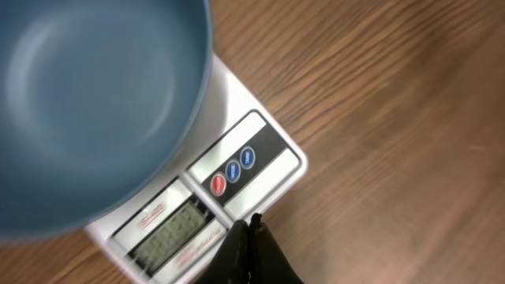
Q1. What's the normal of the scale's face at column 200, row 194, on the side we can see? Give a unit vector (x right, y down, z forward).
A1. x=0.08, y=-0.01, z=-1.00

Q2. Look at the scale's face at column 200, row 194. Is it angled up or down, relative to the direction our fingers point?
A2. up

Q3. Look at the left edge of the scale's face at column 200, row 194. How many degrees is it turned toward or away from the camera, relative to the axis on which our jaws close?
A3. toward the camera by 5 deg

